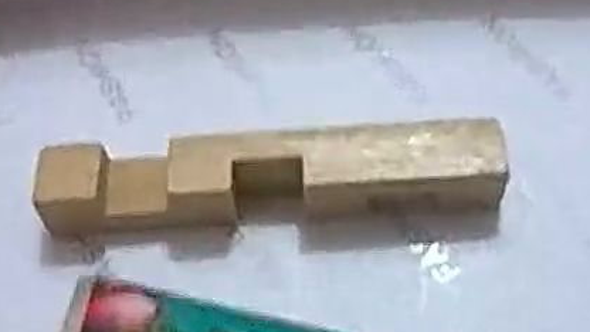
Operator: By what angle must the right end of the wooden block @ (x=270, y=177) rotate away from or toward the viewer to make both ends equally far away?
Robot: Turn it away from the viewer by 7 degrees.
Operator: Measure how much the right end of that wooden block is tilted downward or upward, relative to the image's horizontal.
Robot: Up by 6 degrees.
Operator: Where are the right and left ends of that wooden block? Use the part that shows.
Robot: (x=507, y=152) and (x=34, y=202)
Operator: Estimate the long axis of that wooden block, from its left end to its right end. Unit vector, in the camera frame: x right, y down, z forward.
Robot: x=0.99, y=-0.10, z=-0.08
